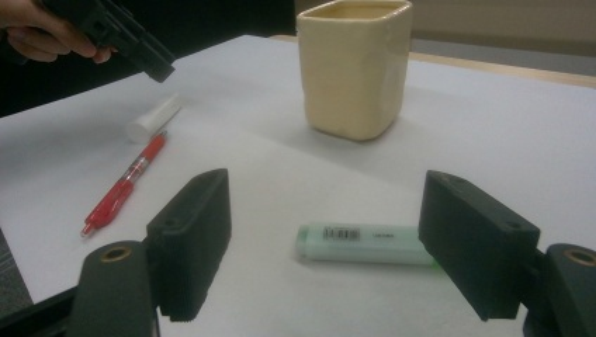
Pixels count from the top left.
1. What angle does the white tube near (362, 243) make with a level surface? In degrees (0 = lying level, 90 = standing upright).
2 degrees
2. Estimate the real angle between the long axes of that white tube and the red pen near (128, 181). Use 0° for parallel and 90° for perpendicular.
87 degrees
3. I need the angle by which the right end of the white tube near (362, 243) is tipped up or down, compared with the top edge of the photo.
down by 1 degree
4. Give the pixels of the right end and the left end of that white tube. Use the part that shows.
(432, 245) and (297, 241)
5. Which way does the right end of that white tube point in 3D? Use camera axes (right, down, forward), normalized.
x=0.99, y=-0.02, z=-0.17
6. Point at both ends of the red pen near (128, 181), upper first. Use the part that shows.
(165, 131) and (85, 237)
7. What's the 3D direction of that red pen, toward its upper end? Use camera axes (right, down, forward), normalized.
x=0.07, y=-0.63, z=0.78
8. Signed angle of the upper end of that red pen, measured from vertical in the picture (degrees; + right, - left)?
37
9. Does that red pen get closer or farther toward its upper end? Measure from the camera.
farther
